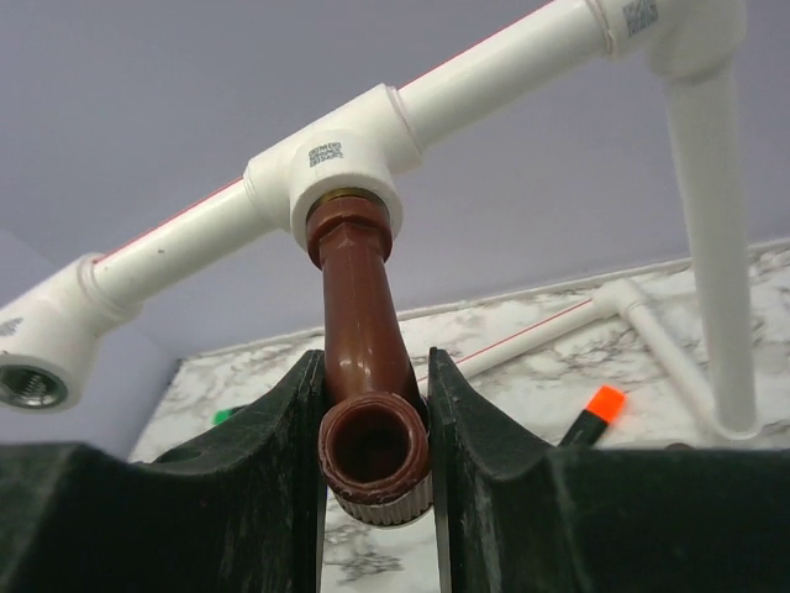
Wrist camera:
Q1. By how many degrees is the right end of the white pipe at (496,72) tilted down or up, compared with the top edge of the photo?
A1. 27° up

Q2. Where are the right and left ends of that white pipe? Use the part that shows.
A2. (599,19) and (407,119)

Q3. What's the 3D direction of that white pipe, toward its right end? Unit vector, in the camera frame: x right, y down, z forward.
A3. (0.89, -0.43, -0.13)

